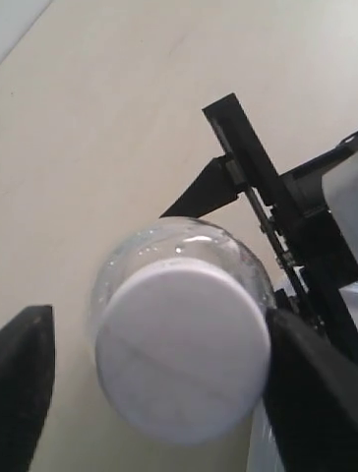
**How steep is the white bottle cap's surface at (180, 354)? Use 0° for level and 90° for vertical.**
29 degrees.

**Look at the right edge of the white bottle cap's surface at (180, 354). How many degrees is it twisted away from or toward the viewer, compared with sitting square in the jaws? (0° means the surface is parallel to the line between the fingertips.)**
2 degrees toward the viewer.

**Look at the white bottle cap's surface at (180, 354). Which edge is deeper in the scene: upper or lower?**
The lower edge.

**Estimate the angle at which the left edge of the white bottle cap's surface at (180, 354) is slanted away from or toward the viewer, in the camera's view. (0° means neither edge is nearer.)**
1 degree toward the viewer.

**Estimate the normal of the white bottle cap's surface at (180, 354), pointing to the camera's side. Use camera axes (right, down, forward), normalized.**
x=0.02, y=0.08, z=-1.00

